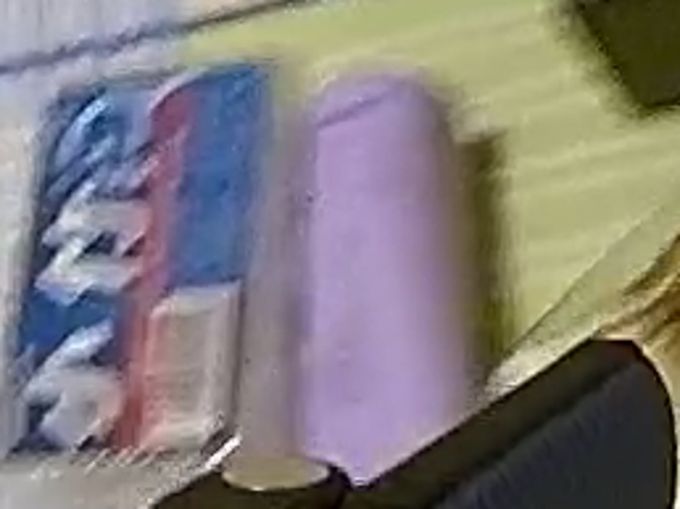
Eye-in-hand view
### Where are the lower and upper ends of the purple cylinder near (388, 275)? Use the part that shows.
(393, 479) and (389, 71)

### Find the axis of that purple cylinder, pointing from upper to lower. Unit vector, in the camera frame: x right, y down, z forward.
(-0.02, 0.91, -0.41)

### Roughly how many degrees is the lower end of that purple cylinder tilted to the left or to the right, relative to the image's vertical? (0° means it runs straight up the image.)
right by 1°

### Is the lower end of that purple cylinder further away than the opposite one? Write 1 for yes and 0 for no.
0

